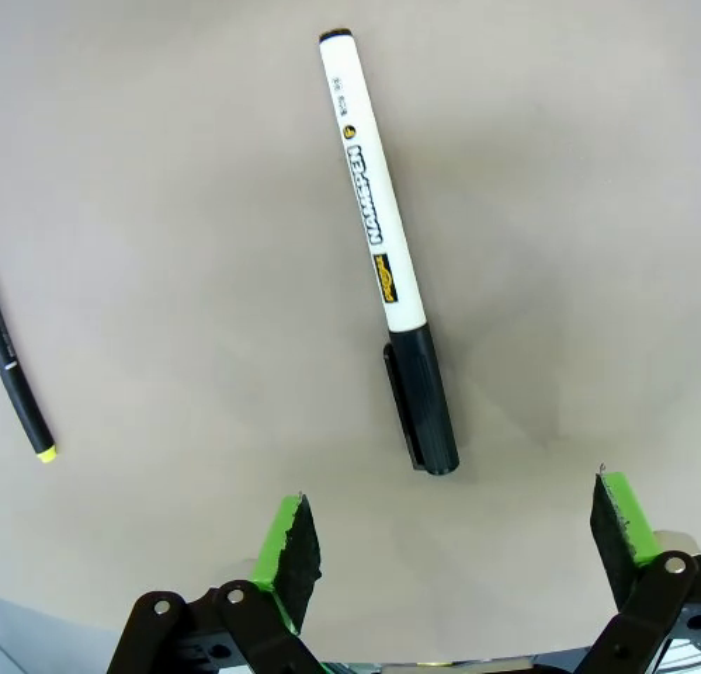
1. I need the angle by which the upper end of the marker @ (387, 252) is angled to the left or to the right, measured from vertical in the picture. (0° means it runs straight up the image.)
To the left by 13 degrees.
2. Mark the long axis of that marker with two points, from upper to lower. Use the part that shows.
(336, 29) and (438, 475)
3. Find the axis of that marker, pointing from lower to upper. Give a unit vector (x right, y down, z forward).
[-0.24, -0.94, -0.22]
